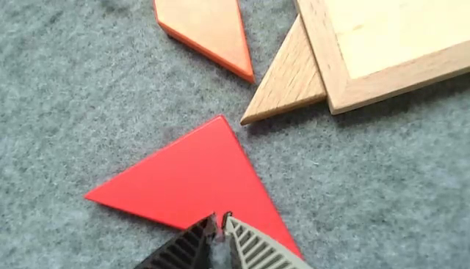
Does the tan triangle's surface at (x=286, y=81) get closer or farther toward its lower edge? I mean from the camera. Closer
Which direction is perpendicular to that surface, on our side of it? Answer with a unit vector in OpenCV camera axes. [-0.13, -0.23, -0.97]
